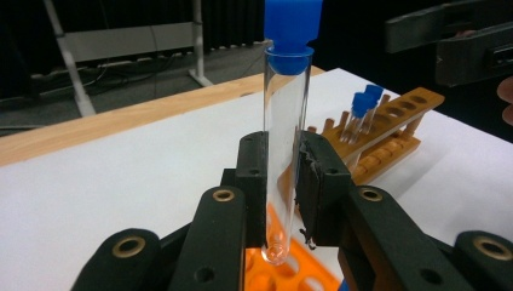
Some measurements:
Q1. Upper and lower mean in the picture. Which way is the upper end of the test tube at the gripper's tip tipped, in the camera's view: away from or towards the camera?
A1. towards

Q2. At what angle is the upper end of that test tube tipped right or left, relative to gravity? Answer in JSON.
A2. {"direction": "left", "degrees": 7}

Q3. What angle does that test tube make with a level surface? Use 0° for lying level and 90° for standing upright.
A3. 80°

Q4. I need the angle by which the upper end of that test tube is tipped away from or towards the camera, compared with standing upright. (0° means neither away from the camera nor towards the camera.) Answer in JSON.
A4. {"direction": "away", "degrees": 8}

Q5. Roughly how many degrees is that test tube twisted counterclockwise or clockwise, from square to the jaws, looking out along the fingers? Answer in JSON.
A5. {"direction": "none", "degrees": 0}

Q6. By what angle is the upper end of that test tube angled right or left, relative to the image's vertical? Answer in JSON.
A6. {"direction": "right", "degrees": 3}

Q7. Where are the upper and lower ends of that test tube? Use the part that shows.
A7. x=287, y=48 and x=277, y=264

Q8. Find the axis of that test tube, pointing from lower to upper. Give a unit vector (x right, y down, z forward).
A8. x=-0.01, y=-0.87, z=-0.49

